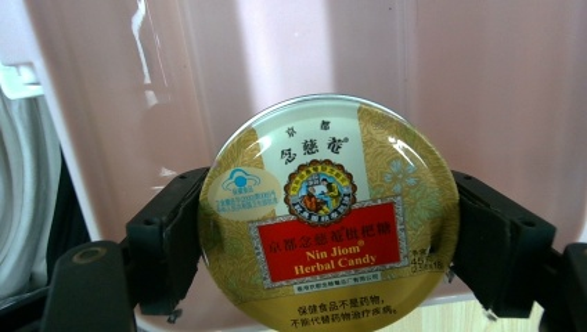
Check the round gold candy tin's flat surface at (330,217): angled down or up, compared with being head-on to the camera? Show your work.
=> Normal (right, down, forward): x=-0.02, y=0.21, z=-0.98
Result: Down
